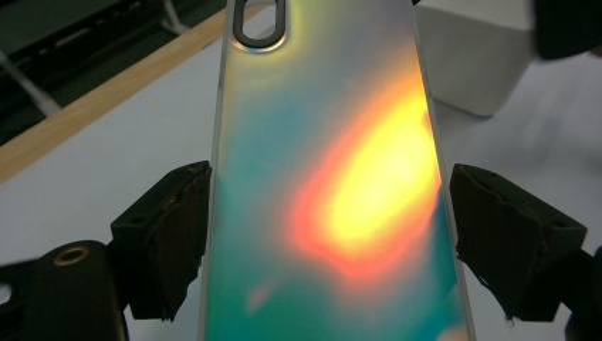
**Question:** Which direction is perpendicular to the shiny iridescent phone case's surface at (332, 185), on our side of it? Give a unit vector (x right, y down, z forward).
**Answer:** [0.04, -0.28, -0.96]

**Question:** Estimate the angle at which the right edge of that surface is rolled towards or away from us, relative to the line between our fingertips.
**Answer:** 2 degrees away

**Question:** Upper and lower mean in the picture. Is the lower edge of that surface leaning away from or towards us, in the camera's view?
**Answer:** Towards

